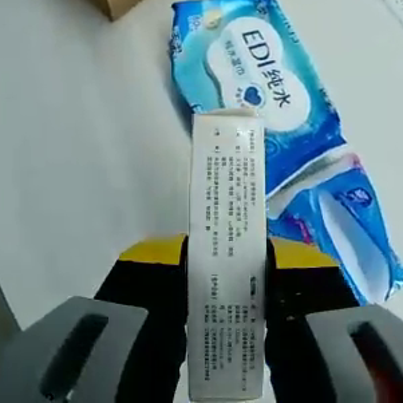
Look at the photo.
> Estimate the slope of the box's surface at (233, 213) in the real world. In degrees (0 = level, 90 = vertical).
7°
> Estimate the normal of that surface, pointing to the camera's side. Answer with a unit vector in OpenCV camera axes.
(-0.05, -0.12, -0.99)
